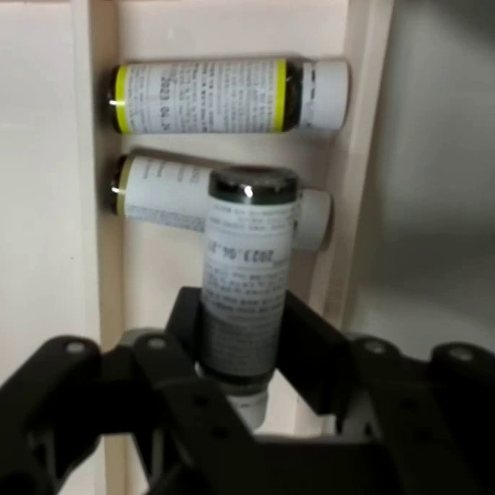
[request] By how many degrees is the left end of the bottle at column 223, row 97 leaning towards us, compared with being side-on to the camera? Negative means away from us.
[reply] -3
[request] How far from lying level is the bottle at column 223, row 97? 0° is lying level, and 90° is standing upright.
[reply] 1°
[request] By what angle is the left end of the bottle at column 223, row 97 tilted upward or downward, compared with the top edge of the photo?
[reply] 2° downward
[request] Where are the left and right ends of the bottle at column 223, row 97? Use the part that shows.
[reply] column 107, row 100 and column 348, row 94
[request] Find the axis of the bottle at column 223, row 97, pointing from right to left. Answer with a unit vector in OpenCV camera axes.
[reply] x=-1.00, y=-0.03, z=0.00
